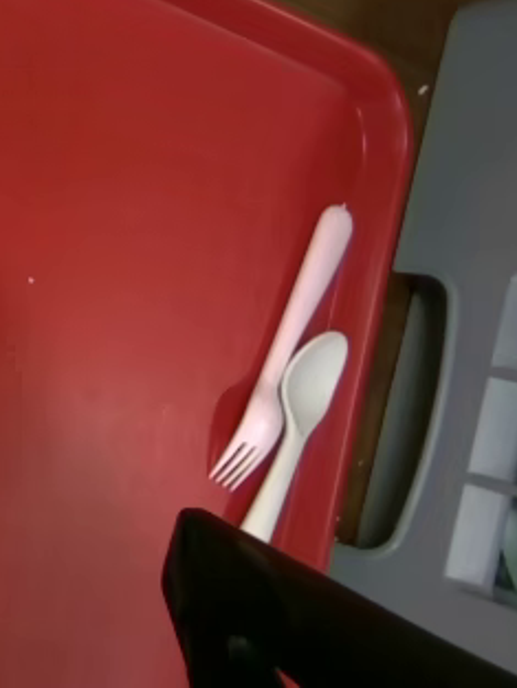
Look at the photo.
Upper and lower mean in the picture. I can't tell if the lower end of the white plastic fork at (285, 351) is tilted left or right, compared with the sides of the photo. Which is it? left
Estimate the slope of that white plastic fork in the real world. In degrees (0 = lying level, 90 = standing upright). 1°
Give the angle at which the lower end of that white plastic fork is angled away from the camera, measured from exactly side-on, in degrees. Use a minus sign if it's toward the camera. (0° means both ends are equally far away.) -17
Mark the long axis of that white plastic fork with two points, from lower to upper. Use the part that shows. (232, 489) and (340, 205)
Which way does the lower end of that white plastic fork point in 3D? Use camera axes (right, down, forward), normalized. x=-0.32, y=0.91, z=-0.28
